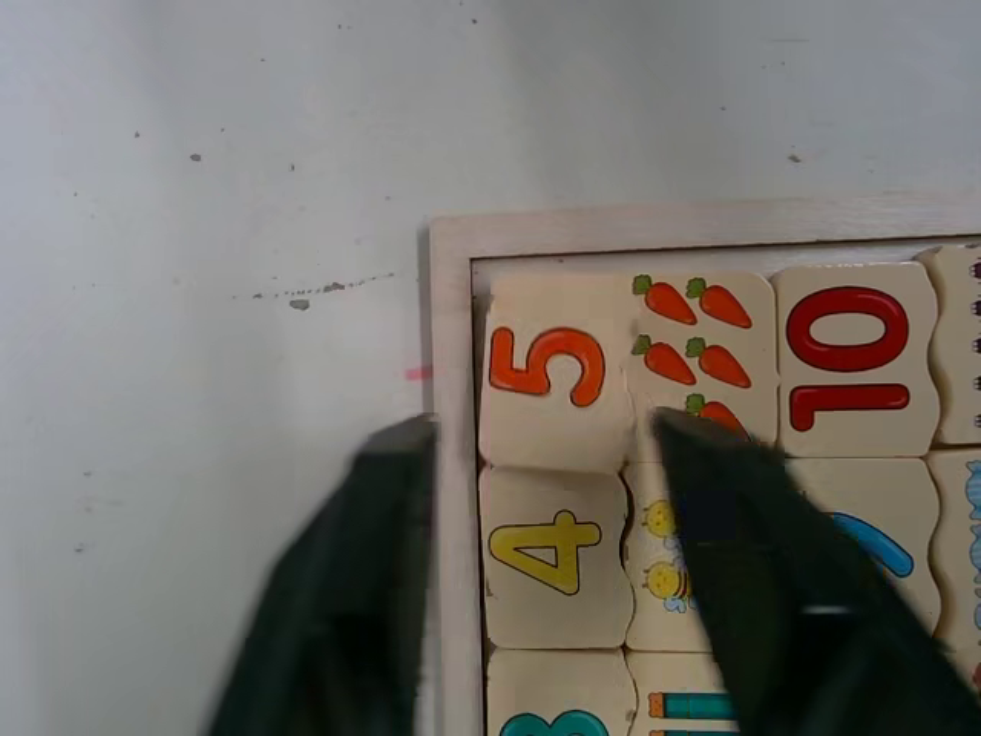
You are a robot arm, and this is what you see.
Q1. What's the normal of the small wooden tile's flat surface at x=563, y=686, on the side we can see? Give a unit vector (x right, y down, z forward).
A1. [-0.11, -0.03, -0.99]

